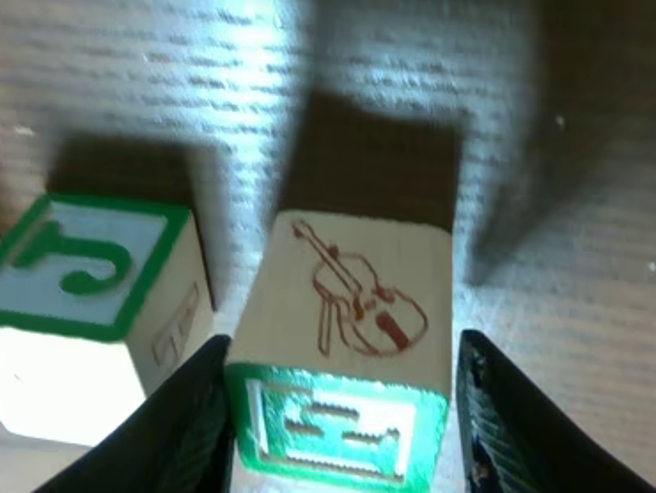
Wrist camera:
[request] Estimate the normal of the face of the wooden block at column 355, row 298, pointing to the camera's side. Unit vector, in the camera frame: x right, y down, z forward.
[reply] x=-0.01, y=-0.68, z=-0.73
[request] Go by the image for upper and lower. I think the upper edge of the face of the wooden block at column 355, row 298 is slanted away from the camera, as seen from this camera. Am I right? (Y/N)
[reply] Y
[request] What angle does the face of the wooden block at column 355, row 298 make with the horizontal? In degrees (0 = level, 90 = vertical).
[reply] 87°.
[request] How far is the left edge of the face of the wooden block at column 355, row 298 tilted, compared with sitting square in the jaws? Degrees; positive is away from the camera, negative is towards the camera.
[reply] 0
